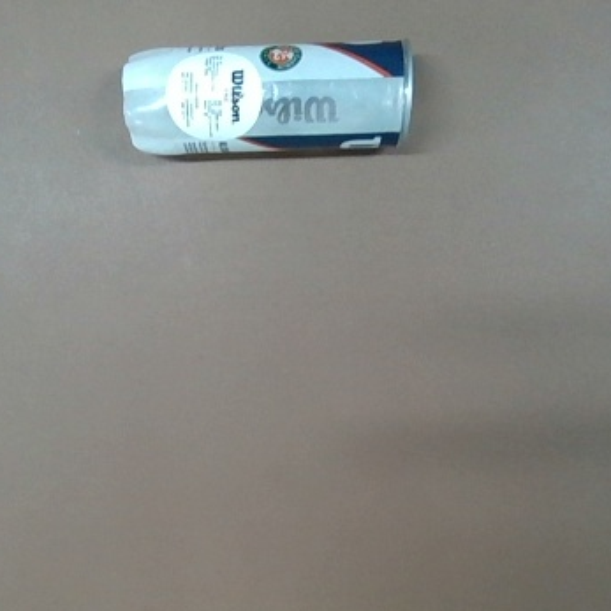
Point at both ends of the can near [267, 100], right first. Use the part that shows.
[412, 97] and [123, 104]
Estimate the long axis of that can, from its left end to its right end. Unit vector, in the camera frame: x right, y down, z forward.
x=1.00, y=-0.01, z=0.03
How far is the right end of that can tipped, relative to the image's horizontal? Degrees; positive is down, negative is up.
-1
